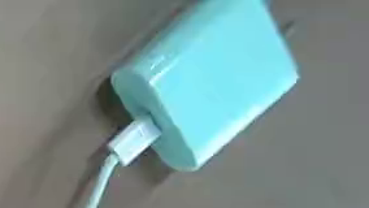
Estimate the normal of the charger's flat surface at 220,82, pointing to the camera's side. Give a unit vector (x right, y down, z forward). [0.46, -0.07, -0.89]
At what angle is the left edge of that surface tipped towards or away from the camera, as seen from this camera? towards the camera by 30 degrees
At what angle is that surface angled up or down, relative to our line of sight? up by 6 degrees
